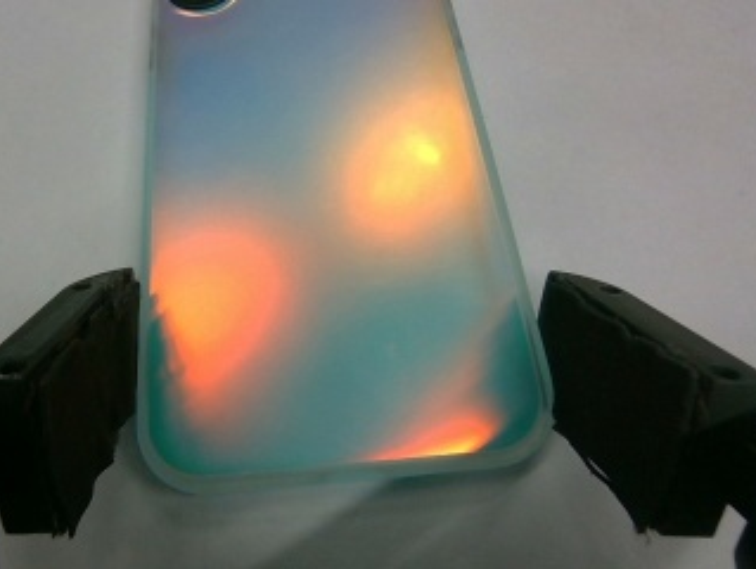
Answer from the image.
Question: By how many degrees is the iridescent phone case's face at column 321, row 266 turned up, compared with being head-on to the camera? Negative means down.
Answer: 23

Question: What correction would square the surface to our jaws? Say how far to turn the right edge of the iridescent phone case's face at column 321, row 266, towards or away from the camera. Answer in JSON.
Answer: {"turn": "away", "degrees": 2}

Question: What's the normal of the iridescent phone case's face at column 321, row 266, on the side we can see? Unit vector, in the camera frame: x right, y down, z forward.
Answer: [0.12, -0.36, -0.92]

